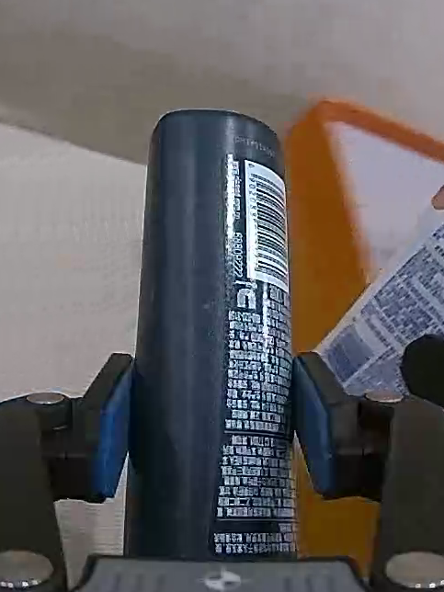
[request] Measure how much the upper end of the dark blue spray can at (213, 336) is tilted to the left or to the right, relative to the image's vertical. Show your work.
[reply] Ends: upper (219, 110); lower (207, 561)
Result: 2° to the right.
